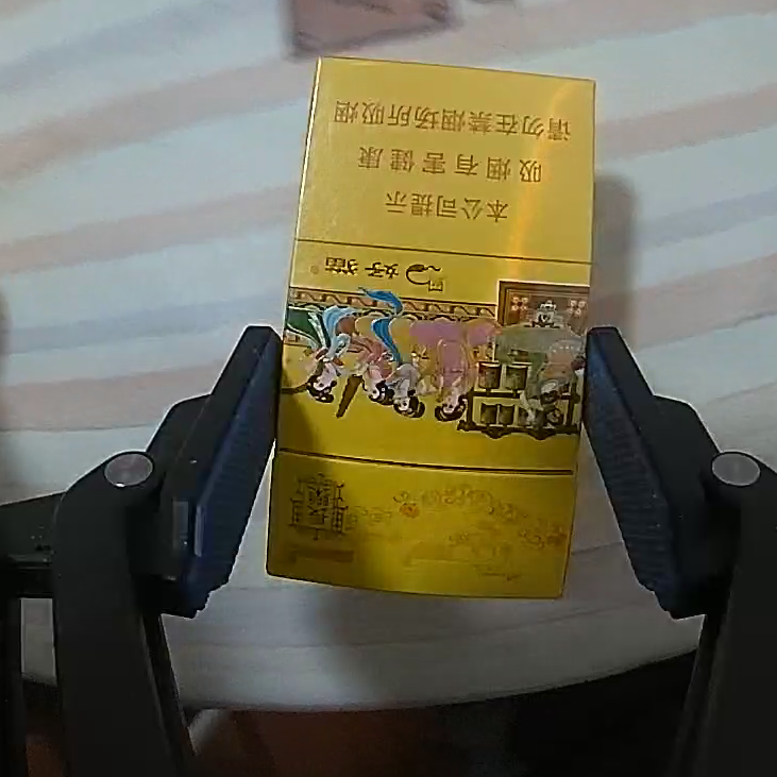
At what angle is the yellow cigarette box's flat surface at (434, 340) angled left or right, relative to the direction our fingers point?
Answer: left by 1 degree
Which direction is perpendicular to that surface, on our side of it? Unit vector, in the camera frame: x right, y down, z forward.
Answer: x=-0.08, y=0.13, z=-0.99
